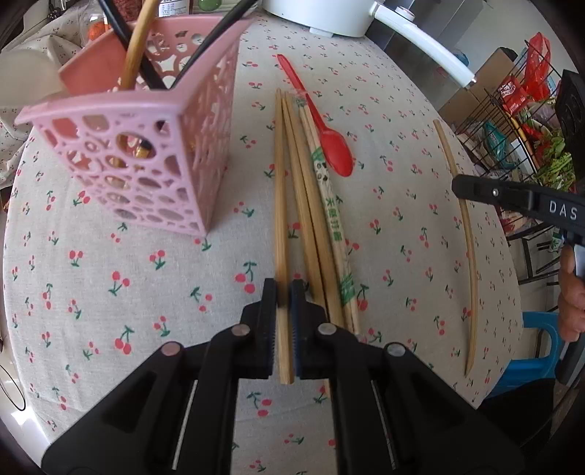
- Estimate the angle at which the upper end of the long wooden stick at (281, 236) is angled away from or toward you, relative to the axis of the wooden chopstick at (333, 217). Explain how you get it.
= Ends: upper (277, 88); lower (284, 384)
Axis, lower to upper (right, down, forward): x=-0.04, y=-0.95, z=0.31
Other ends: upper (301, 103); lower (354, 334)
Other axis, lower to upper: x=-0.15, y=-0.95, z=0.27
Result: Away from me by 2 degrees.
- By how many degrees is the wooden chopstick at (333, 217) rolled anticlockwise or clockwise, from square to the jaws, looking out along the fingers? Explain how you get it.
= Ends: upper (301, 103); lower (354, 334)
Axis, lower to upper (right, down, forward): x=-0.15, y=-0.95, z=0.27
Fingers: x=-0.05, y=-0.30, z=0.95
Result: Anticlockwise by 10 degrees.
